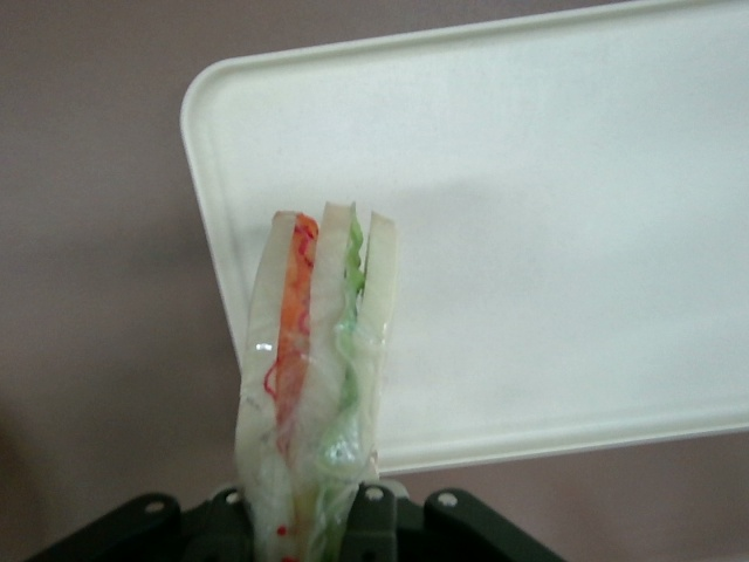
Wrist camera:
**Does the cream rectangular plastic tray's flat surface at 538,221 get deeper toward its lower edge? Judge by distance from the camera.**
yes

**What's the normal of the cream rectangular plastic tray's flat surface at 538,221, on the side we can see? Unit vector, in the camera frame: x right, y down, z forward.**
[0.00, 0.28, -0.96]

